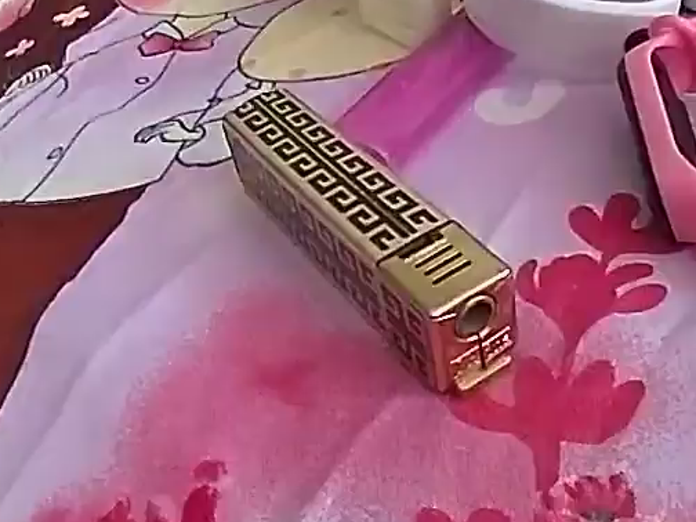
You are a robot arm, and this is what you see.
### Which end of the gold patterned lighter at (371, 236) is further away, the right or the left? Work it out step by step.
Ends: right (509, 367); left (233, 106)
Axis, left to right (right, down, forward): [0.51, 0.51, -0.69]
Result: the left end

